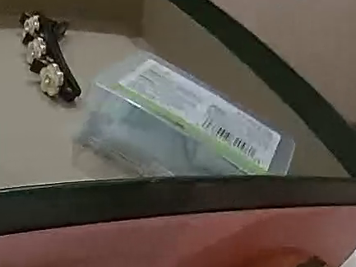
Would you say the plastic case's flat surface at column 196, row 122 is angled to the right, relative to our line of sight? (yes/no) Yes
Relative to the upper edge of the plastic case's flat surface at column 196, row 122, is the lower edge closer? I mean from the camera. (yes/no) Yes
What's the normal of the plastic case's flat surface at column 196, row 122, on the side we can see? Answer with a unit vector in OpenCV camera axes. (0.38, -0.77, -0.51)
